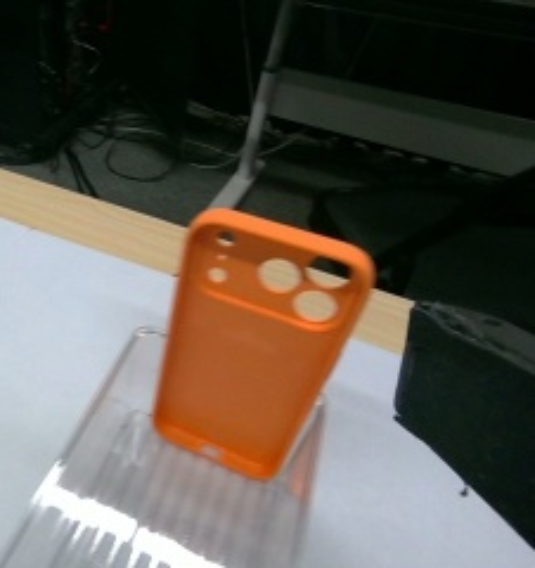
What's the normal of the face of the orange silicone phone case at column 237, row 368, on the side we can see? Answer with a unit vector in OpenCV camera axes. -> [-0.19, 0.55, -0.81]
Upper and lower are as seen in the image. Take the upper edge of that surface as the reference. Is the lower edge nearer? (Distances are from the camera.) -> no
